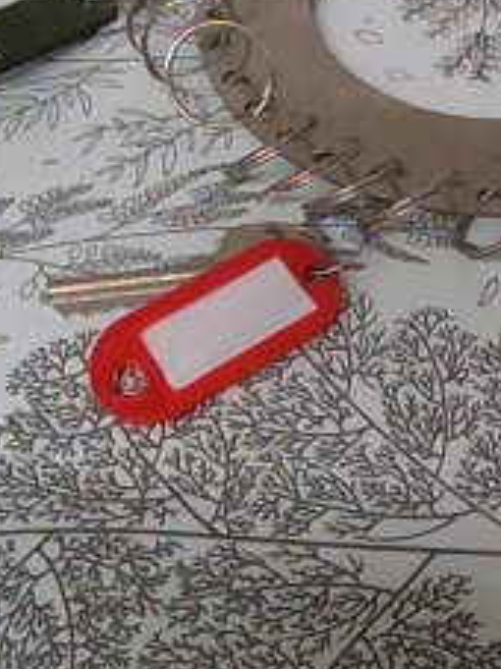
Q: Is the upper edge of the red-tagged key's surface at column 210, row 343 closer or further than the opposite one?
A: further
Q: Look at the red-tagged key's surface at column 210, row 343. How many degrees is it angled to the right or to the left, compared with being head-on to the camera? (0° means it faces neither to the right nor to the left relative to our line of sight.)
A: left by 5 degrees
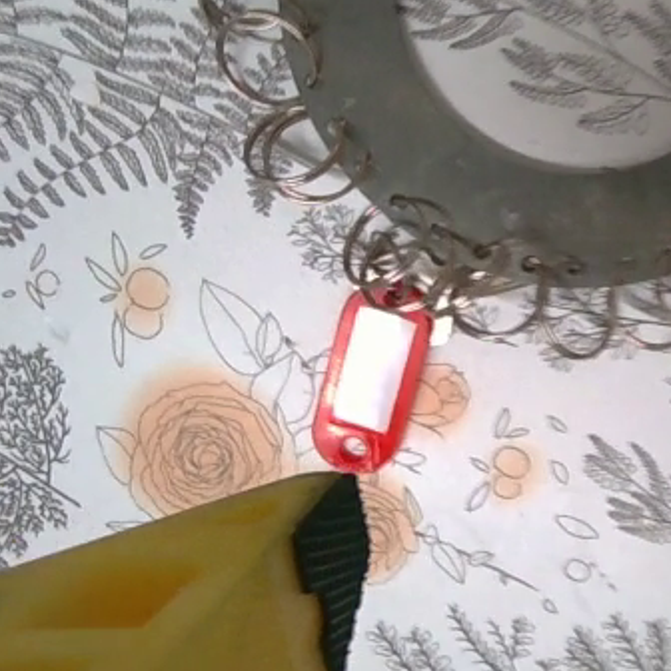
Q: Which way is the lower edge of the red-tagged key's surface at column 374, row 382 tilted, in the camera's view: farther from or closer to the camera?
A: farther
